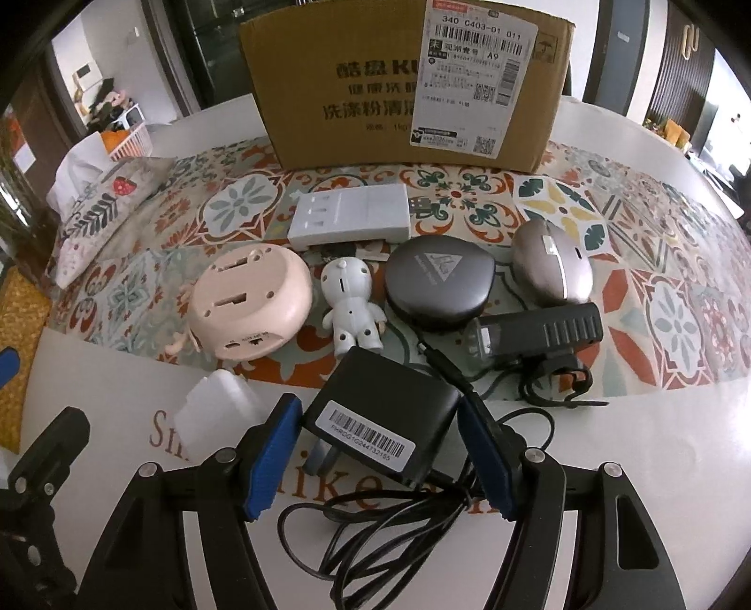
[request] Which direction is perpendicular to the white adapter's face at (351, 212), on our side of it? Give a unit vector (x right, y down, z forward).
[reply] [-0.11, -0.53, -0.84]
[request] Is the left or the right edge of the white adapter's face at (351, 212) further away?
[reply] Left
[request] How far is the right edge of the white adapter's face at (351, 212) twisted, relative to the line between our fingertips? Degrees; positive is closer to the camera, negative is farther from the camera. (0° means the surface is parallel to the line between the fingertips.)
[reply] 6
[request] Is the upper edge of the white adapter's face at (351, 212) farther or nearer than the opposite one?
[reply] Farther
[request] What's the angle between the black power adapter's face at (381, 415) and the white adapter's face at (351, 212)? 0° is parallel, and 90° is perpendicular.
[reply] 5 degrees
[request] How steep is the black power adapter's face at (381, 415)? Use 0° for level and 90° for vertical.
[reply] 7 degrees
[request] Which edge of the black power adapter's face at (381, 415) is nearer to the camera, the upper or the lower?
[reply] Lower
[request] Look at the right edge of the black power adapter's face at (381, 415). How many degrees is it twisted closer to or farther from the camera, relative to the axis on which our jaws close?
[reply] Closer by 7 degrees
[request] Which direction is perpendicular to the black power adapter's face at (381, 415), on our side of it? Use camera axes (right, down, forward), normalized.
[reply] [-0.12, -0.60, -0.79]
